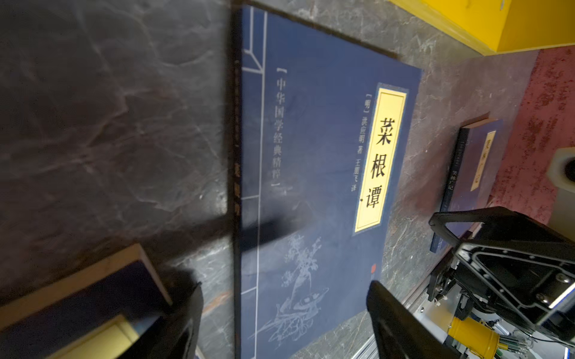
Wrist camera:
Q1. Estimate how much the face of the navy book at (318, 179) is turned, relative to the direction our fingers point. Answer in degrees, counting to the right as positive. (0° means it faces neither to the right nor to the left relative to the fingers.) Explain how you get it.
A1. Normal (right, down, forward): [0.55, 0.27, -0.79]
Fingers: [-0.02, -0.45, 0.89]
Result: 33

